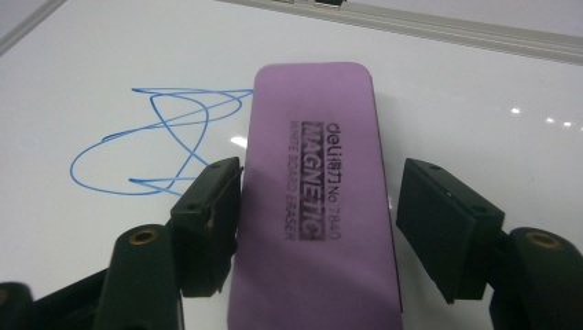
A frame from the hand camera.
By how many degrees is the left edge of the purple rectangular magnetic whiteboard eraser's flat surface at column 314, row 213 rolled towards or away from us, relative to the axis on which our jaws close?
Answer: away by 6 deg
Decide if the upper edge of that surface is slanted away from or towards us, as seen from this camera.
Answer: away
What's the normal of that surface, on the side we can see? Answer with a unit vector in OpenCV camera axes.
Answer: [-0.09, -0.40, -0.91]
